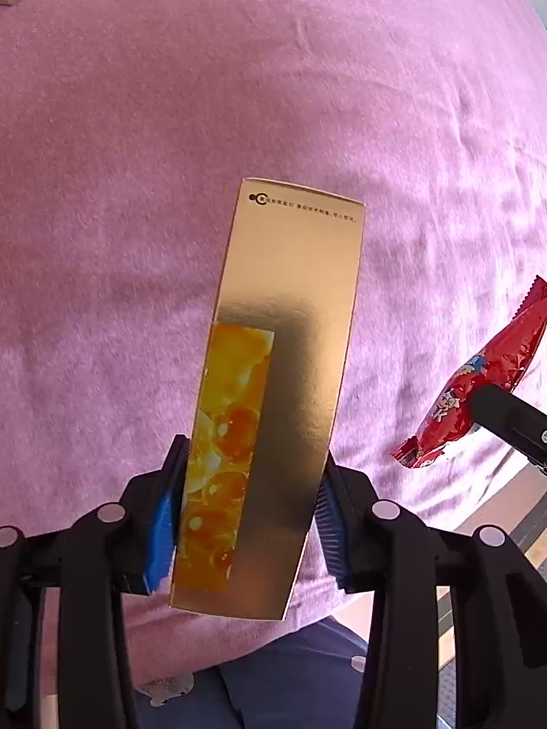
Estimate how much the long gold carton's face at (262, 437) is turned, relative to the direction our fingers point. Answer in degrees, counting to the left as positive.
-3
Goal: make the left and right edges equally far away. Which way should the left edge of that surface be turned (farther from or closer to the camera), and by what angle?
Turn it farther from the camera by 6 deg
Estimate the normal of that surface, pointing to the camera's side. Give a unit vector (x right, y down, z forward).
(0.14, -0.03, -0.99)
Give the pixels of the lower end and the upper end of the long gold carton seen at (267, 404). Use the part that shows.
(220, 619) and (307, 185)
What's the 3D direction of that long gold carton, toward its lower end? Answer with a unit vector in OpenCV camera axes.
(-0.19, 0.98, -0.06)
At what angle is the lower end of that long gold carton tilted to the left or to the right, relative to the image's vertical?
Left by 11 deg
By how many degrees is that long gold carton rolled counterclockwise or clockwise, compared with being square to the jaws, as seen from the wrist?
CW by 11 deg
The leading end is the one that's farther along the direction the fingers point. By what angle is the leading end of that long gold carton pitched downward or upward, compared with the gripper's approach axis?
Up by 71 deg
